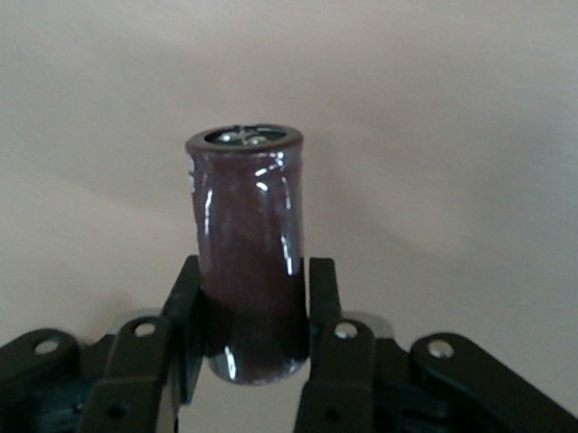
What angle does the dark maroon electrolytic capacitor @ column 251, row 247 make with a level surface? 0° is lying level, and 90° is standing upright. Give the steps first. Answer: Ends: upper column 241, row 125; lower column 262, row 383
Axis, lower to upper (right, down, forward): x=-0.07, y=-0.95, z=-0.29
Up: x=-0.05, y=0.37, z=-0.93
Result: 4 degrees.
